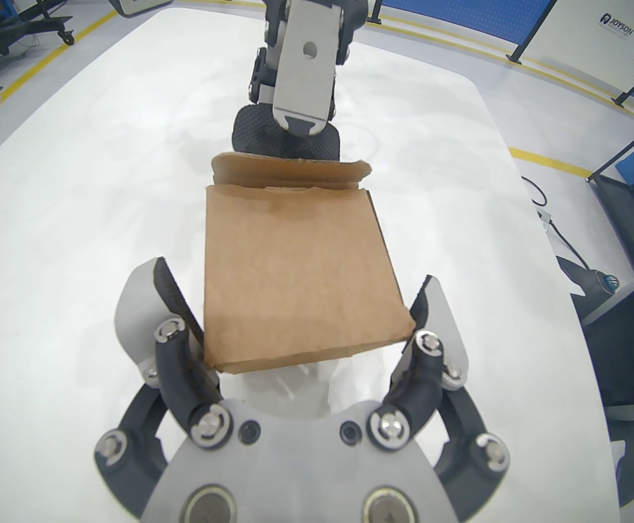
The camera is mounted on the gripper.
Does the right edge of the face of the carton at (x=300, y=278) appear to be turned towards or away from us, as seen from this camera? away
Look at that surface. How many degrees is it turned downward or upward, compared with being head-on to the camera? 24° up
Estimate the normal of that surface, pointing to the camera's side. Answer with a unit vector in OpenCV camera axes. [0.20, -0.46, -0.87]
